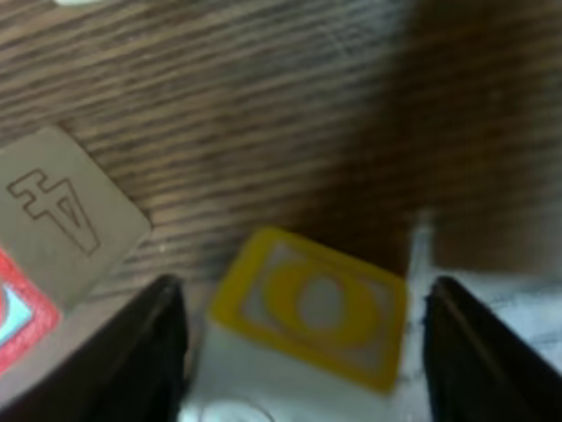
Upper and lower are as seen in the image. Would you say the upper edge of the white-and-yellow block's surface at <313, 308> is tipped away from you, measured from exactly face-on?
yes
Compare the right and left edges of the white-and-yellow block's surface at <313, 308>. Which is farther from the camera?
the right edge
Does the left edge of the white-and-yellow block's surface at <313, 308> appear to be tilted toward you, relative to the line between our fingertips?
yes
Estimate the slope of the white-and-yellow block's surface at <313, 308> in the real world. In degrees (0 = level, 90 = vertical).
85°
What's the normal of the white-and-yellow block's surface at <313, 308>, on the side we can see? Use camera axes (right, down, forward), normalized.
[0.19, -0.80, -0.57]
